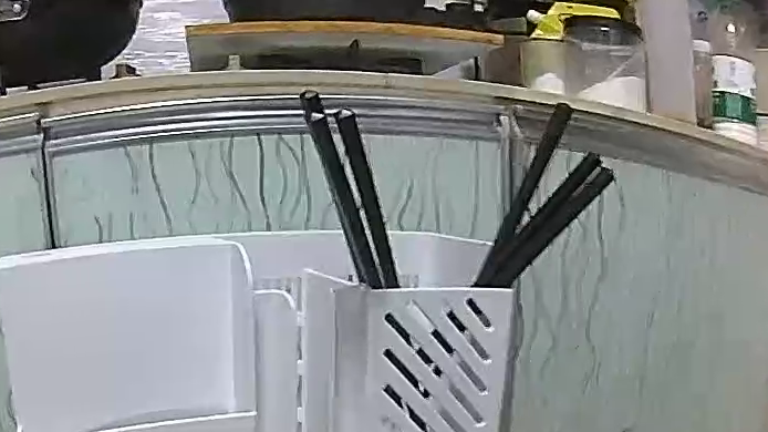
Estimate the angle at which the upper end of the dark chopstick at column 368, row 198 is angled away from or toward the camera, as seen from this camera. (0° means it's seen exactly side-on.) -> toward the camera by 31°
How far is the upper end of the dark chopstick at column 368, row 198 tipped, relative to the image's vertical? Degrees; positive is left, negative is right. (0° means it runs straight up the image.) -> 15
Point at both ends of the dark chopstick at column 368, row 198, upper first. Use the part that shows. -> column 343, row 109 and column 391, row 288
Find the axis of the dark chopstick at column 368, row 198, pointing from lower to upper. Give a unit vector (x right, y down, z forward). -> (-0.18, -0.83, -0.53)
